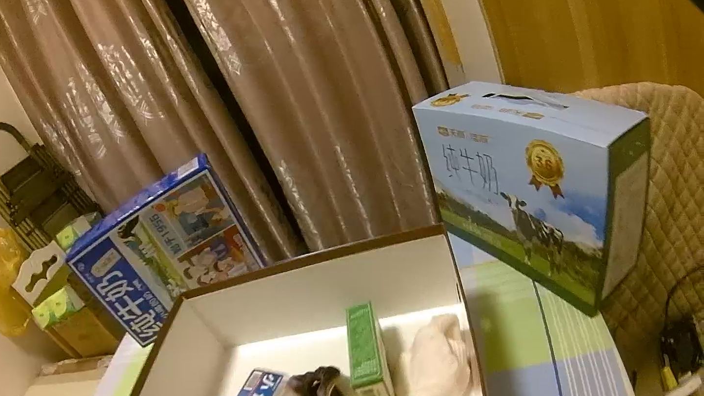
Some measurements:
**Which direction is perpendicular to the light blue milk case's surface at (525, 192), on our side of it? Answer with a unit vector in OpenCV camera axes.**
[-0.82, 0.47, -0.32]

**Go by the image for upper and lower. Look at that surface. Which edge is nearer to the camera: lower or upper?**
The upper edge

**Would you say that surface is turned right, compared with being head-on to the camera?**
Nope

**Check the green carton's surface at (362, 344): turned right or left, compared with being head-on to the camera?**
Left

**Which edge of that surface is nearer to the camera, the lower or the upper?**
The lower edge

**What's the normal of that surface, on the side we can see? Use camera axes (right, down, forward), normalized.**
[-0.35, -0.87, -0.34]

